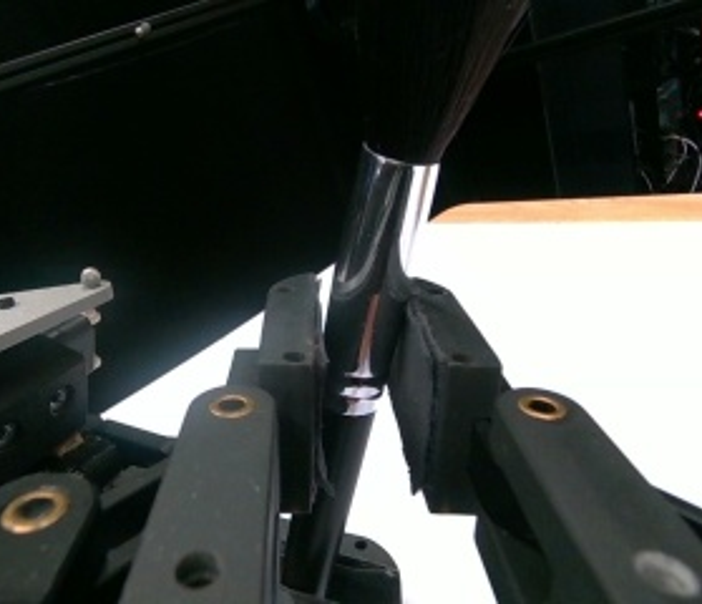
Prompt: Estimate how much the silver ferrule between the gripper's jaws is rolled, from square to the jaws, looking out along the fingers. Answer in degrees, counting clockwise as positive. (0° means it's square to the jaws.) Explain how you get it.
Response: Ends: lower column 348, row 414; upper column 396, row 151
Axis, upper to lower (right, down, forward): x=-0.15, y=0.90, z=0.41
Fingers: x=-0.08, y=-0.31, z=0.95
Result: 6

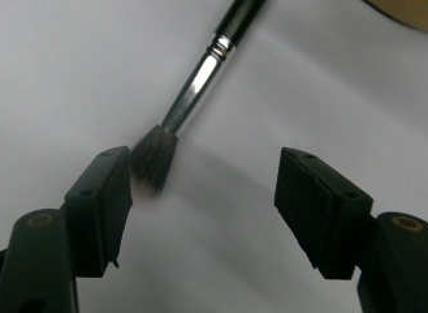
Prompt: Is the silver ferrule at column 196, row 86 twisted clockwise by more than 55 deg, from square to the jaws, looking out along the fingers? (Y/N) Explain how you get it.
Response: Ends: upper column 228, row 39; lower column 167, row 129
Axis, lower to upper (right, down, forward): x=0.58, y=-0.81, z=-0.05
Fingers: x=-0.12, y=-0.31, z=0.94
Result: N

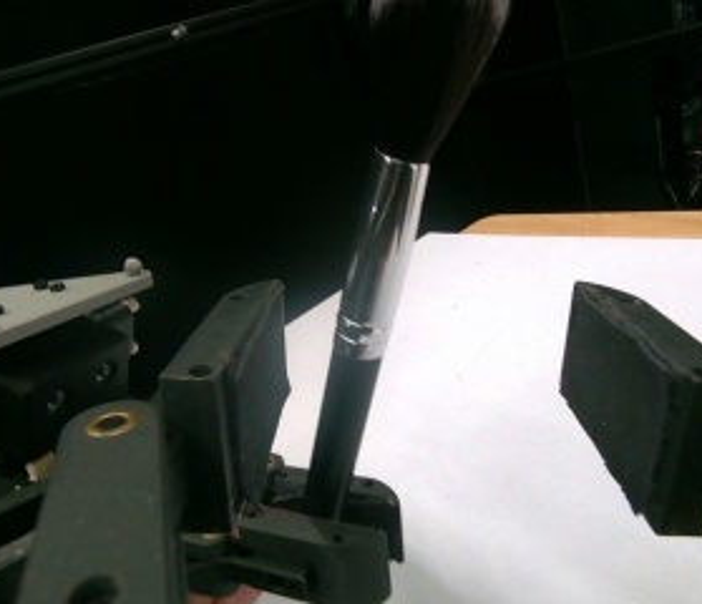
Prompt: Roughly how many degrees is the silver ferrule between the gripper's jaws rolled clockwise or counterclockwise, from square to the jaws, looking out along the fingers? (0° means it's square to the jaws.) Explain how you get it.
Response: Ends: lower column 356, row 358; upper column 405, row 159
Axis, upper to lower (right, down, forward): x=-0.21, y=0.91, z=0.36
Fingers: x=0.04, y=-0.31, z=0.95
Result: CW by 13 deg

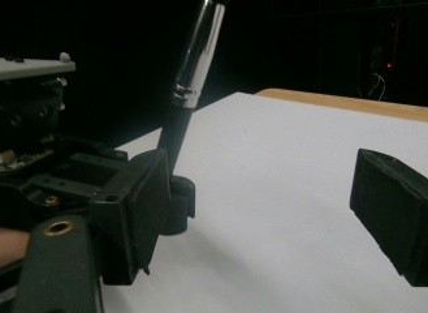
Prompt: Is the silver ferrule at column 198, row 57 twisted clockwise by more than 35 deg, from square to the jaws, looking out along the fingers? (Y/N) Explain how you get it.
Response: Ends: lower column 181, row 107; upper column 216, row 1
Axis, upper to lower (right, down, forward): x=-0.34, y=0.83, z=0.44
Fingers: x=0.07, y=-0.31, z=0.95
Result: N

